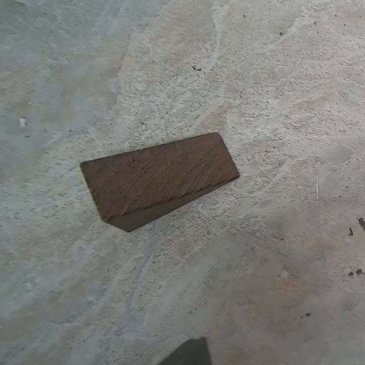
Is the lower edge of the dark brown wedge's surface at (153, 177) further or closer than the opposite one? closer
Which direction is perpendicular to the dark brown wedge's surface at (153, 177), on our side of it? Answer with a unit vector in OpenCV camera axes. [0.11, -0.44, -0.89]
